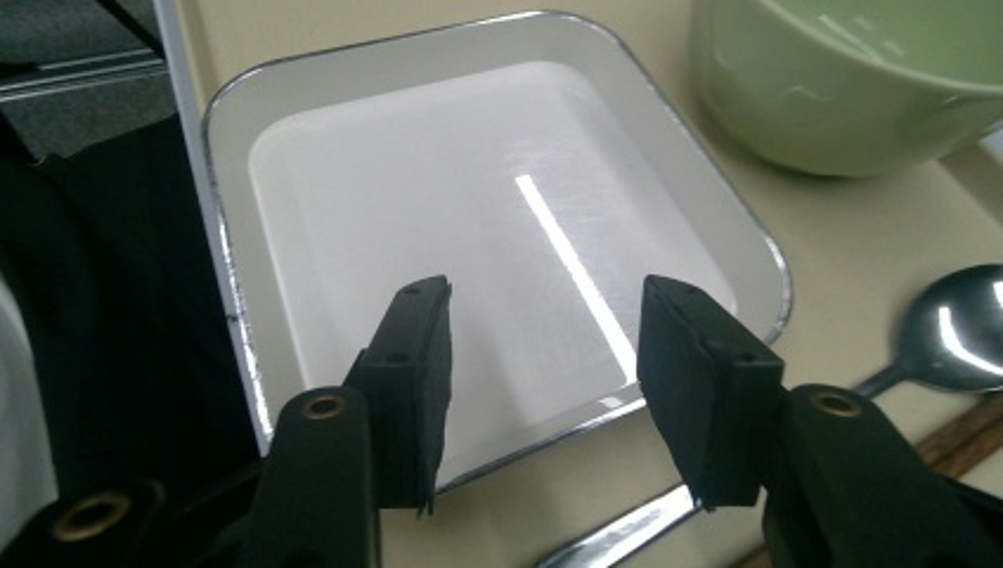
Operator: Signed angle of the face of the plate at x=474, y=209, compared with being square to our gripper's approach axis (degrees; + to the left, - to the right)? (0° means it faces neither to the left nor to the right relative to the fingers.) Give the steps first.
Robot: Normal (right, down, forward): [0.07, -0.46, -0.89]
Fingers: [-0.01, -0.31, 0.95]
Result: -5
